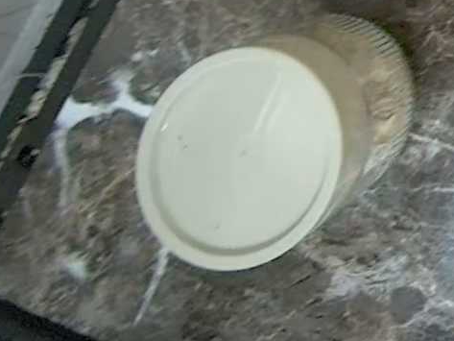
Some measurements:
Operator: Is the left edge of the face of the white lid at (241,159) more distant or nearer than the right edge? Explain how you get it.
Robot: Normal (right, down, forward): [-0.55, 0.29, -0.78]
Result: more distant
